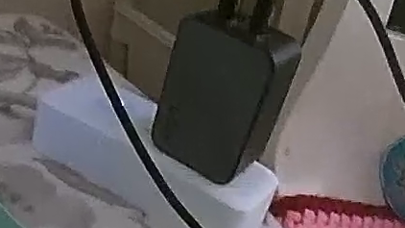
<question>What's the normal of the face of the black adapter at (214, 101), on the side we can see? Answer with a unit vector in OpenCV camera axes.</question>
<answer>[-0.36, 0.31, -0.88]</answer>
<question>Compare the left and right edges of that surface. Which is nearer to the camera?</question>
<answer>the right edge</answer>
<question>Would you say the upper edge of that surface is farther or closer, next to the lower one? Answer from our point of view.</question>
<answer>closer</answer>
